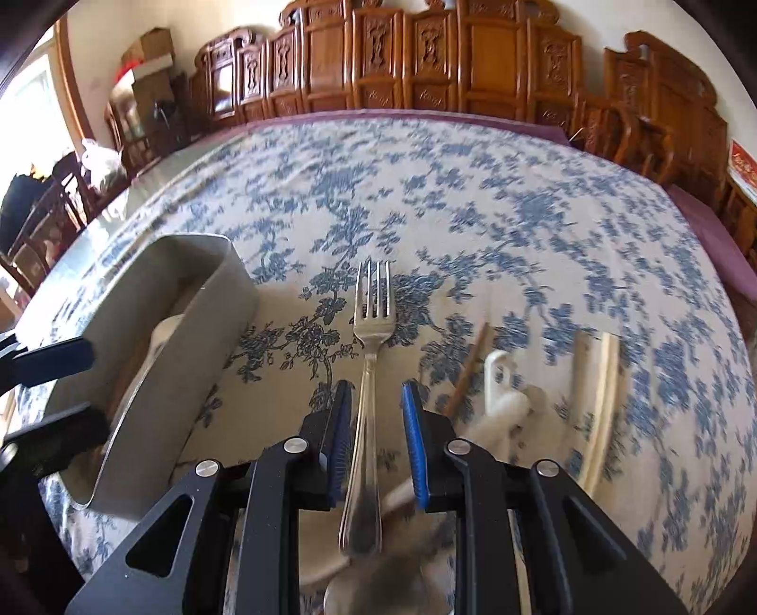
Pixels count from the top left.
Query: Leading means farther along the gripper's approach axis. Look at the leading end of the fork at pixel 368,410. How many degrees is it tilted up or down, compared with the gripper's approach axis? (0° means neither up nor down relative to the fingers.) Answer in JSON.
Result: {"direction": "up", "degrees": 37}
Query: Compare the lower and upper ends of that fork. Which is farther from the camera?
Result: upper
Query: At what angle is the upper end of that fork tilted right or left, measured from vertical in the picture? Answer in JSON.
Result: {"direction": "right", "degrees": 5}
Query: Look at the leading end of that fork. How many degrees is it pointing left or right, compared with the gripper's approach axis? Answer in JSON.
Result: {"direction": "right", "degrees": 4}
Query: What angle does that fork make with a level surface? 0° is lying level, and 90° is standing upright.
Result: 2 degrees
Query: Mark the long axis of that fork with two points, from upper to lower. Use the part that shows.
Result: 380,260 and 356,557
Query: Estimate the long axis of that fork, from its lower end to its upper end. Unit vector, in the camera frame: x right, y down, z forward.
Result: [0.06, -0.76, 0.65]
